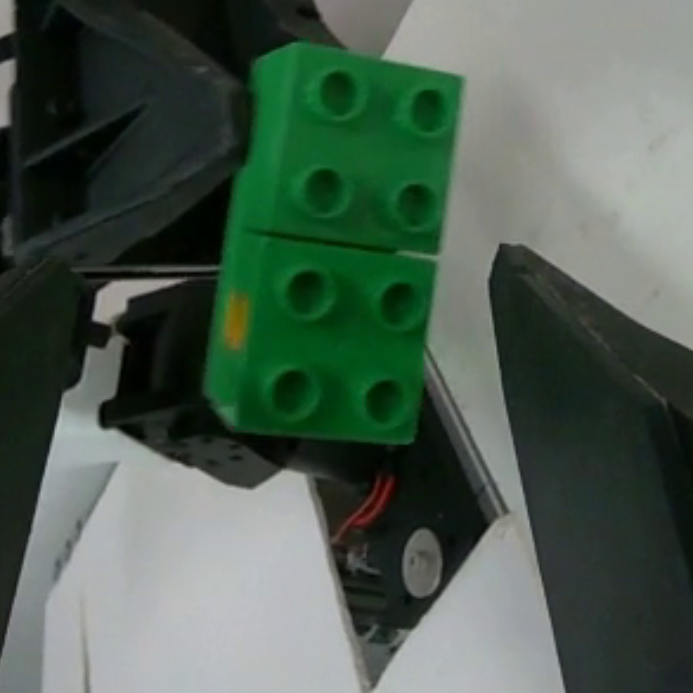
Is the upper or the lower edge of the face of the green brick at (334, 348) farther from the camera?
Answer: The lower edge.
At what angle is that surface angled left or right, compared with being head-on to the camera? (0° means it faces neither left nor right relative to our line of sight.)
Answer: Right by 14°.
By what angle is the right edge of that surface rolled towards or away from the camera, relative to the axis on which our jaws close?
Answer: Away from the camera by 12°.
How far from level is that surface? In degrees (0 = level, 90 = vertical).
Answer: 80°.
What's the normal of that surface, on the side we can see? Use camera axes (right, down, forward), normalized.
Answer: x=0.24, y=0.24, z=-0.94
